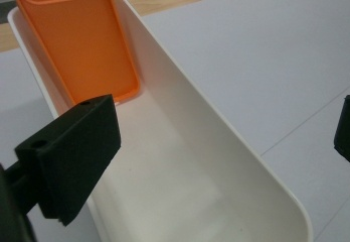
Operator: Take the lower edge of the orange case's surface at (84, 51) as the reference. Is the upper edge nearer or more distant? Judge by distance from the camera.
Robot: nearer
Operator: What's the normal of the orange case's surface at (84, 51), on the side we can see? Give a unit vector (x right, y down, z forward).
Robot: x=0.42, y=0.40, z=-0.81
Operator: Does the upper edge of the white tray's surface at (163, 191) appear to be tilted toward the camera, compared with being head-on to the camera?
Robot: no
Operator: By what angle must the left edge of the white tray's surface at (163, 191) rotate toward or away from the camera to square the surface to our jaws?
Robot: turn it away from the camera by 8 degrees
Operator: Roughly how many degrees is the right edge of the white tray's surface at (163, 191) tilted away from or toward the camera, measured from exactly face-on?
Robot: toward by 4 degrees
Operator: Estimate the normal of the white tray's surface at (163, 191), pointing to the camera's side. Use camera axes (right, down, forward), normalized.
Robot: x=-0.01, y=-0.55, z=-0.84
